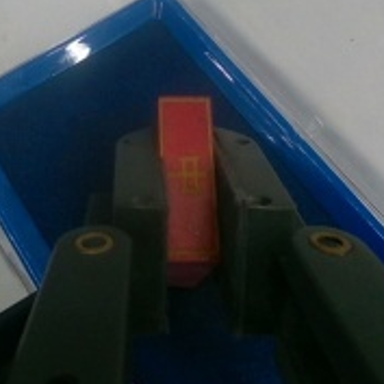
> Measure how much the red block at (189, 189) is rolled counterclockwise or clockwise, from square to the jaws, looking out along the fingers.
2° counterclockwise
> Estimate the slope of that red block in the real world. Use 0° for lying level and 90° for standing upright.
0°
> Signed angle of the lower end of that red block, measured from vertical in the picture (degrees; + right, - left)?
4
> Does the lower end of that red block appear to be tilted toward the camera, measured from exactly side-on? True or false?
true
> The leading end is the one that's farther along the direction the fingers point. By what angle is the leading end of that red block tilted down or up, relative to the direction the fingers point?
48° up
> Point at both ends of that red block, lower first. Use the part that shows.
(196, 285) and (183, 97)
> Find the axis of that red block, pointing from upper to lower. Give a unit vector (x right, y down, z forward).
(0.07, 0.95, -0.30)
